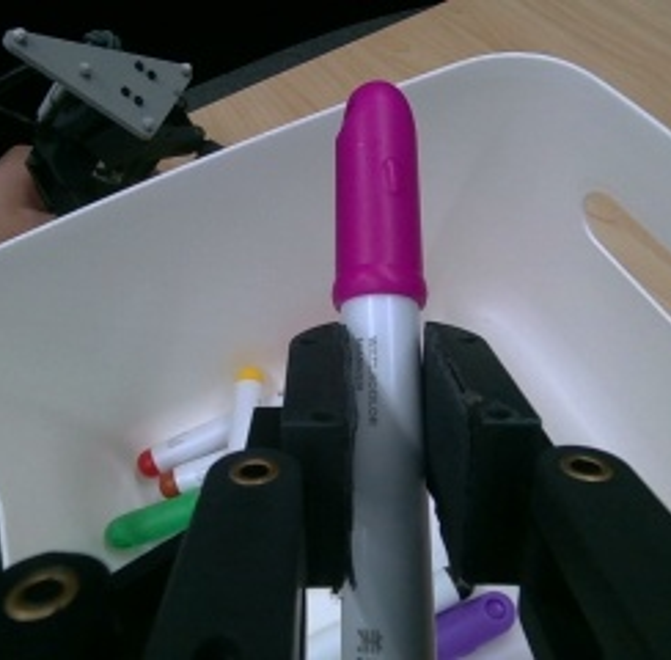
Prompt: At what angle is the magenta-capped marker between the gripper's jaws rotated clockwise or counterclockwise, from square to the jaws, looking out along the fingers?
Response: 1° counterclockwise

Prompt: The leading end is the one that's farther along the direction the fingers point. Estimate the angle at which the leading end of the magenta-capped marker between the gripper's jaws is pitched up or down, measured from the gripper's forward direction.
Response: 55° up

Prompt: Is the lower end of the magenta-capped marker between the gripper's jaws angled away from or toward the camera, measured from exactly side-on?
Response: toward

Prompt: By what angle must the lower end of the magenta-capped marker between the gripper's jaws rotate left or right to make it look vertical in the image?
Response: turn it 2° left

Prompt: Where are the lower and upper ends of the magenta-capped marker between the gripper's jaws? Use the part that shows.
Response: (381,307) and (372,81)

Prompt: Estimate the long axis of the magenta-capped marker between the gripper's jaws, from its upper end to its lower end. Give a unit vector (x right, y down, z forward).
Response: x=0.01, y=0.96, z=-0.29

